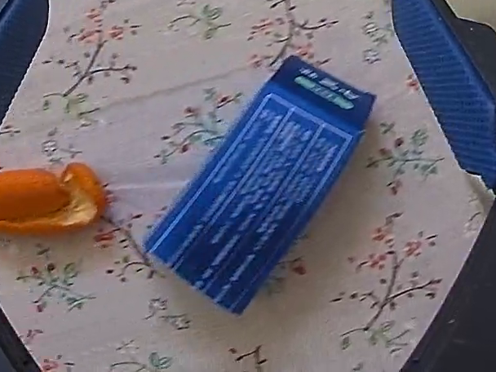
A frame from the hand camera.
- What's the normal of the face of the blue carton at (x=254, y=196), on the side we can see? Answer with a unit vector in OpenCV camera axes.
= [0.01, -0.09, -1.00]
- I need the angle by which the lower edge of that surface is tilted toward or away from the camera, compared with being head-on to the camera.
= Toward by 4°.
